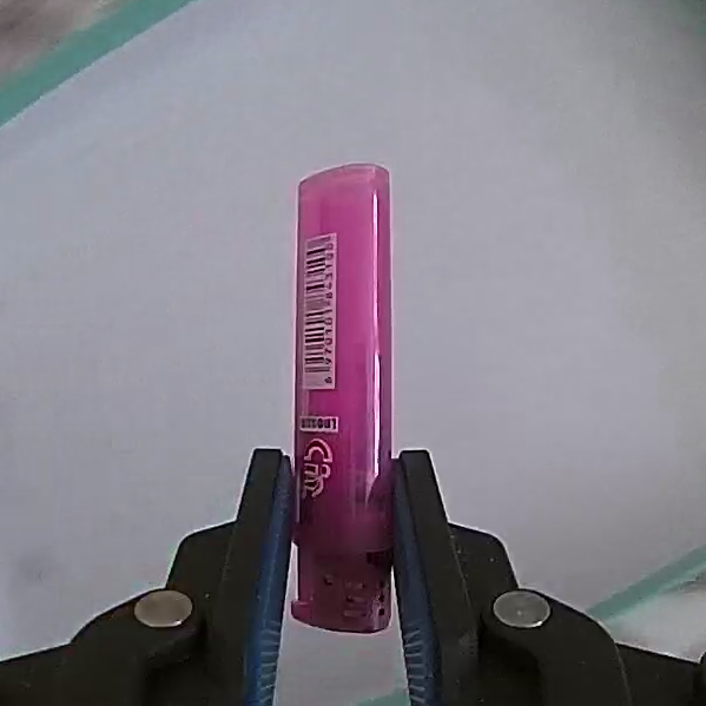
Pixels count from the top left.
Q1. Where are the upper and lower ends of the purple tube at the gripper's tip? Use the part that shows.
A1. (339,164) and (343,632)

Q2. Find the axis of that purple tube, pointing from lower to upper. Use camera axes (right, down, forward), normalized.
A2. [-0.01, -1.00, 0.02]

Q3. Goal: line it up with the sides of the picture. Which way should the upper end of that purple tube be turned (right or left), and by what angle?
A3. 0 degrees

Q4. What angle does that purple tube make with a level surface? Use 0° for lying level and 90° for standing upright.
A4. 12 degrees

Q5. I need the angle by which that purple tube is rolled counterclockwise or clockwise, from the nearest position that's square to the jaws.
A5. 1 degree counterclockwise

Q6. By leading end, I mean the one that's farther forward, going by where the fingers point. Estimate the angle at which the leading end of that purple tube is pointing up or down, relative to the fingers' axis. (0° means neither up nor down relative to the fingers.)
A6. 68 degrees up

